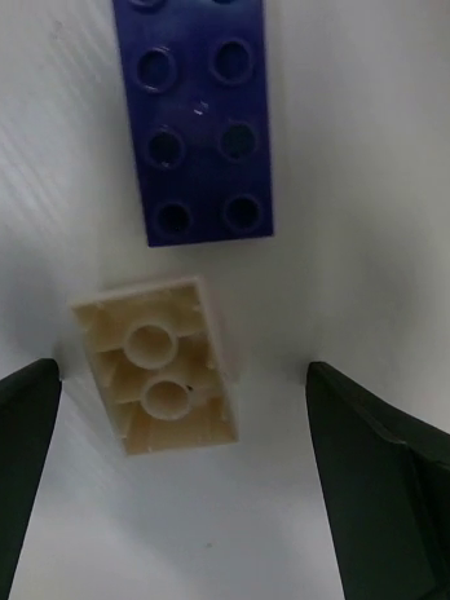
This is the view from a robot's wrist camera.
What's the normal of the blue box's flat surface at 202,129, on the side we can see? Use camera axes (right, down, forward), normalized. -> [0.06, 0.39, -0.92]
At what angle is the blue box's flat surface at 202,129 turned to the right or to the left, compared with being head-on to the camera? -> 1 degree right
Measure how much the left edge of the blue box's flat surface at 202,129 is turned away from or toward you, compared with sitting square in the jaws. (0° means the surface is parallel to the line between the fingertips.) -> 2 degrees toward
